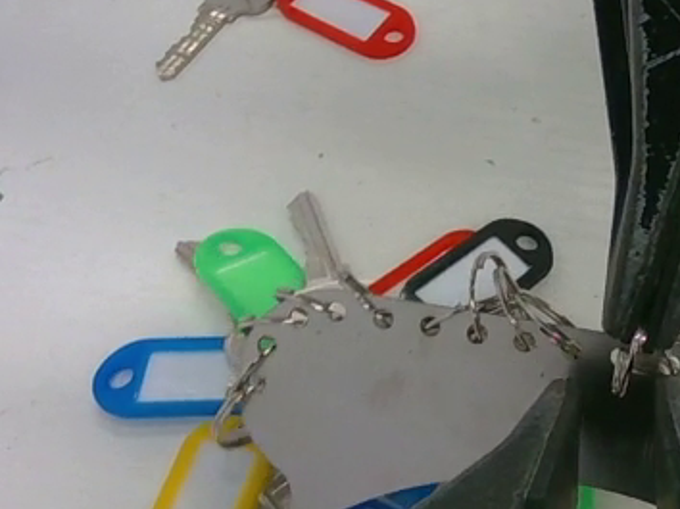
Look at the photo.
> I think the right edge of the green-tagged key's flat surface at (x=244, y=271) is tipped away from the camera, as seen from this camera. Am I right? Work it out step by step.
Normal (right, down, forward): [-0.11, -0.51, -0.85]
Result: Nope
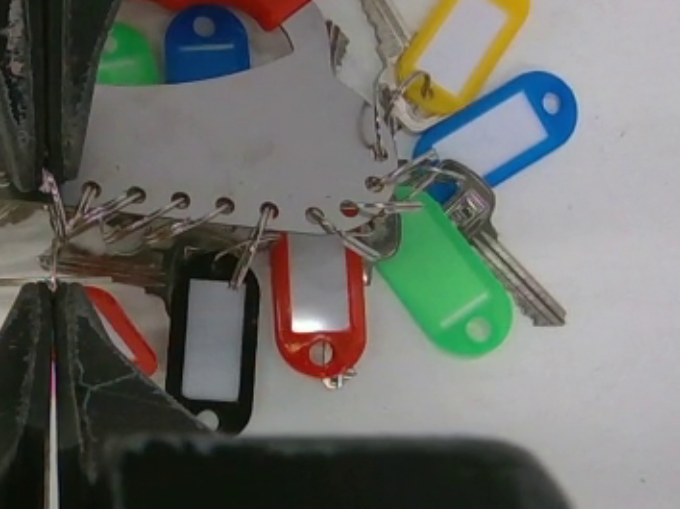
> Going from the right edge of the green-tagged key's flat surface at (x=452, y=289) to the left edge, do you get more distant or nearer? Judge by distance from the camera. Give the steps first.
Normal (right, down, forward): [0.28, -0.01, -0.96]
Result: Nearer
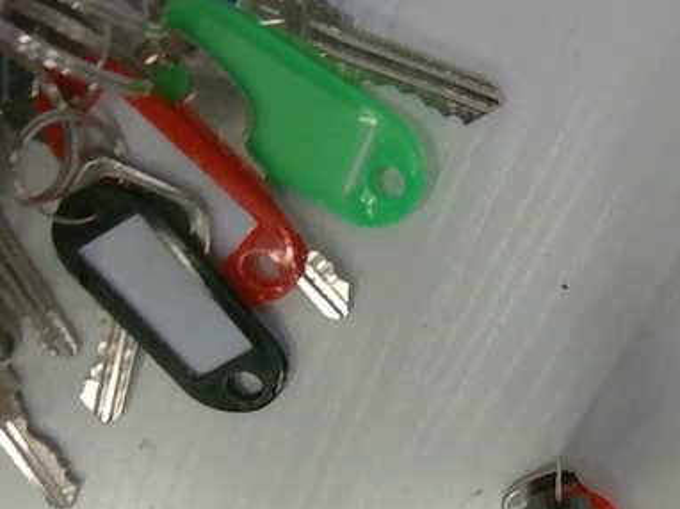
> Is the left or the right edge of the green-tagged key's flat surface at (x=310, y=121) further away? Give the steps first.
Normal (right, down, forward): [-0.26, 0.26, -0.93]
Result: Left
